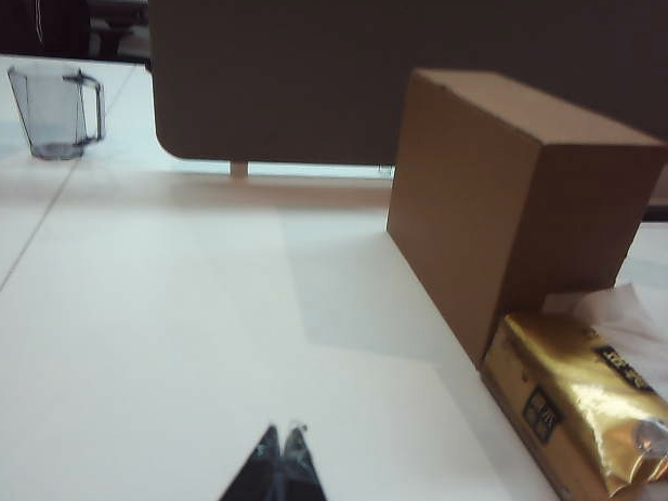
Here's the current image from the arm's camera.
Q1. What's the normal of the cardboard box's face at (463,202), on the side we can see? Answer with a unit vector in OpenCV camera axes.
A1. (-0.98, 0.02, -0.21)

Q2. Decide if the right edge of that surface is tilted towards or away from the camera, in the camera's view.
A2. towards

